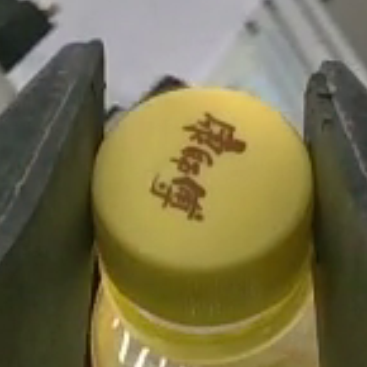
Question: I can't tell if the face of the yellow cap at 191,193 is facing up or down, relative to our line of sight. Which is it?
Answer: up

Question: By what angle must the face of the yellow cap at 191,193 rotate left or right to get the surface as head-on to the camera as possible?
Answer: turn it right by 2 degrees

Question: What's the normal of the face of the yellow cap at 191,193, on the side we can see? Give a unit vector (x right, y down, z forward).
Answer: [-0.03, -0.45, -0.89]

